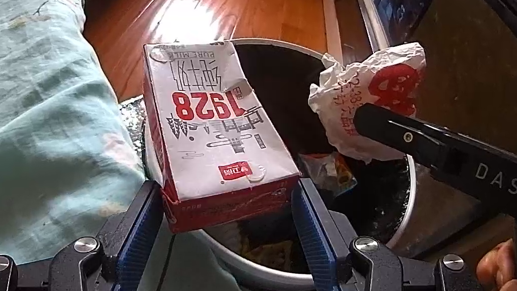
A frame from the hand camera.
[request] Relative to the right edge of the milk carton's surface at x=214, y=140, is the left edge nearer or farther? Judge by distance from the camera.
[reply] Nearer
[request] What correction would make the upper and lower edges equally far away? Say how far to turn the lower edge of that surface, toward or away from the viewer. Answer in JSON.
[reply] {"turn": "away", "degrees": 37}
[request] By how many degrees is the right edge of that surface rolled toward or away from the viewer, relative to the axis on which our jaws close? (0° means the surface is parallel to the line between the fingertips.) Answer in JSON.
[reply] {"direction": "away", "degrees": 9}
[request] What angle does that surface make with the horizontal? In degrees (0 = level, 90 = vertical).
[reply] 5°
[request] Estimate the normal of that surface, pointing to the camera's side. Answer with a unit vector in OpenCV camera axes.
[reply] (0.25, -0.59, -0.77)
